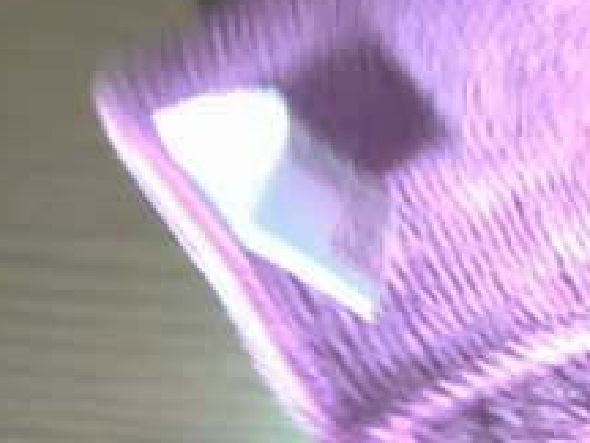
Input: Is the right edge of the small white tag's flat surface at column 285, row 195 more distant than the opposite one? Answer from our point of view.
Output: No
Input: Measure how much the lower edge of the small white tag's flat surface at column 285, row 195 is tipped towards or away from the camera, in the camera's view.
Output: 25 deg away
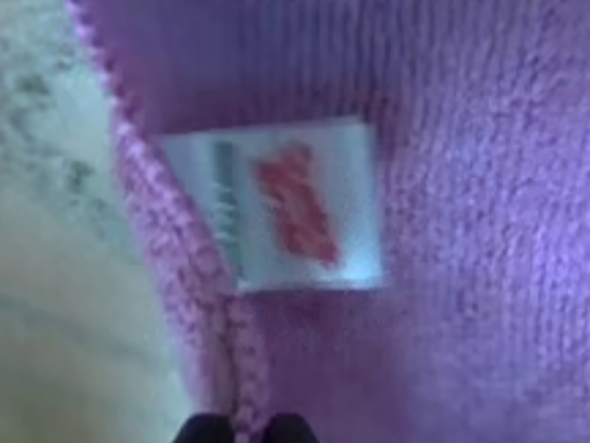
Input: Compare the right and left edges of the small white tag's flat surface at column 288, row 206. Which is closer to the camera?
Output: Right
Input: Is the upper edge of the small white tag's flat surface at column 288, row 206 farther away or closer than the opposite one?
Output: Closer
